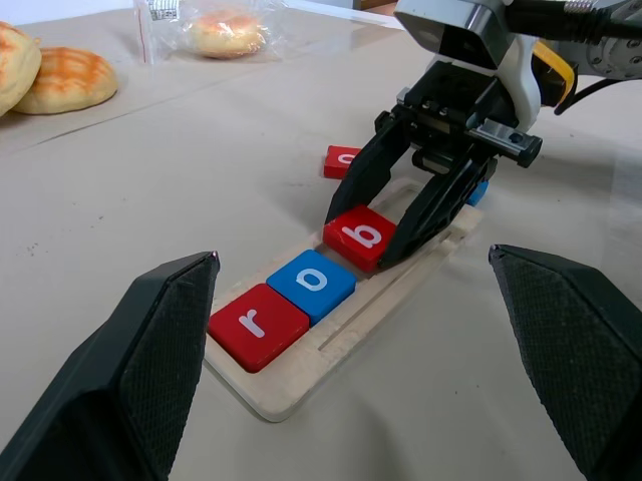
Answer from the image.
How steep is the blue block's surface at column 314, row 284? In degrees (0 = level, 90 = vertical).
6°
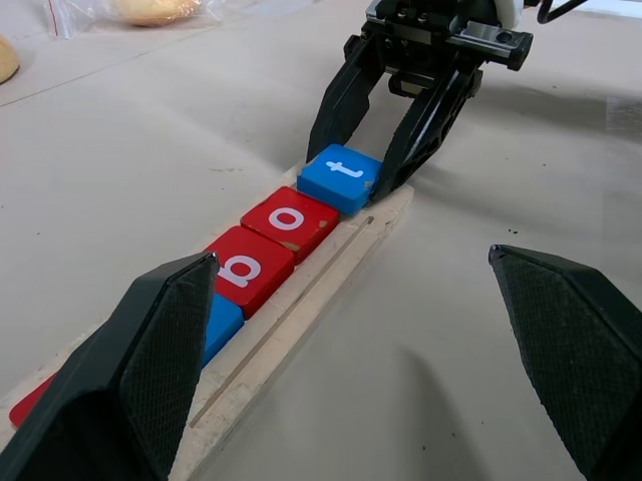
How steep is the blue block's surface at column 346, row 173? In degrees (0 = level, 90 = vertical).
7°
